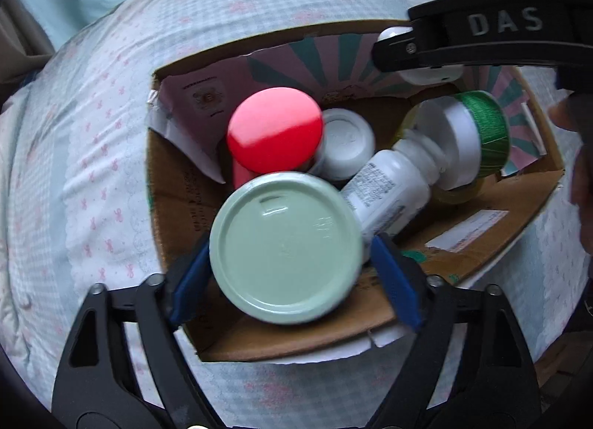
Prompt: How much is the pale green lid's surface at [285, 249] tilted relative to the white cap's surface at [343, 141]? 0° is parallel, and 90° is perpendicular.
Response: 5 degrees

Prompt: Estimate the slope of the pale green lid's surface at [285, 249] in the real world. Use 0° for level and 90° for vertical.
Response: 4 degrees

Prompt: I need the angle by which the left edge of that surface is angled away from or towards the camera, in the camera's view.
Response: away from the camera by 7 degrees

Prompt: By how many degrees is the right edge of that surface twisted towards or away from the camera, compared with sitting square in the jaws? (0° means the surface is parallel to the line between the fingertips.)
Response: towards the camera by 5 degrees

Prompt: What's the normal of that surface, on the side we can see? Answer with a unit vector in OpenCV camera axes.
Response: (-0.08, -0.14, -0.99)

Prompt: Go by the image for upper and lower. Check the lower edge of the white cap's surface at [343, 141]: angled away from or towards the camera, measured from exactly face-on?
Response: towards the camera

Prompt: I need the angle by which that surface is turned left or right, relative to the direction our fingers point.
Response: 0 degrees

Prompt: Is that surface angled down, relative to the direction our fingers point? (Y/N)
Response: N

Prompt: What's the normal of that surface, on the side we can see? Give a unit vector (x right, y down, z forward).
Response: (0.01, -0.14, -0.99)

